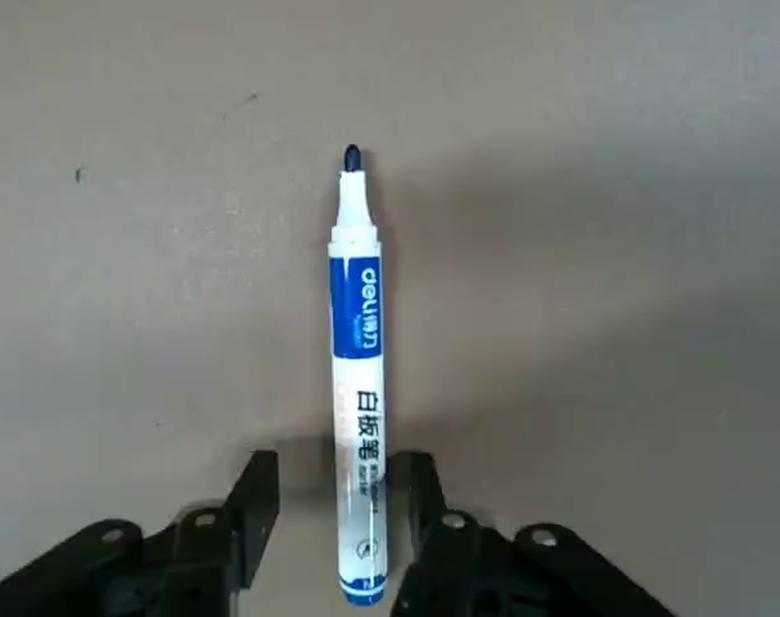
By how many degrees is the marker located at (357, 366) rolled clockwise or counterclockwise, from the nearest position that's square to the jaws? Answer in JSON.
{"direction": "counterclockwise", "degrees": 1}
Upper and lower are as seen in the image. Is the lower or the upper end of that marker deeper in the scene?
The lower end.
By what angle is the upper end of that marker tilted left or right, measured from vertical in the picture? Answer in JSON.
{"direction": "left", "degrees": 2}
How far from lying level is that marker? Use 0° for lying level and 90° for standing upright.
0 degrees.
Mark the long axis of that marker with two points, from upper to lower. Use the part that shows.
(351, 145) and (364, 605)
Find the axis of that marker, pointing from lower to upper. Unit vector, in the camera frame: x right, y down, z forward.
(-0.02, -0.99, -0.15)
